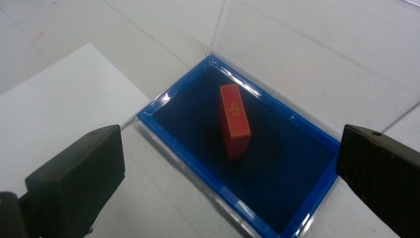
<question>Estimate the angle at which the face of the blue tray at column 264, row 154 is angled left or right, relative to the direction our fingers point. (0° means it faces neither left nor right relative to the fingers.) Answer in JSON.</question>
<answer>{"direction": "left", "degrees": 2}</answer>
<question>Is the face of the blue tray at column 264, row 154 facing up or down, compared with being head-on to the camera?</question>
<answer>Up.</answer>
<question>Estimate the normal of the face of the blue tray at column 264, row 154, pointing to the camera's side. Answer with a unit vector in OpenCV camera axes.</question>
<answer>[-0.02, -0.47, -0.88]</answer>
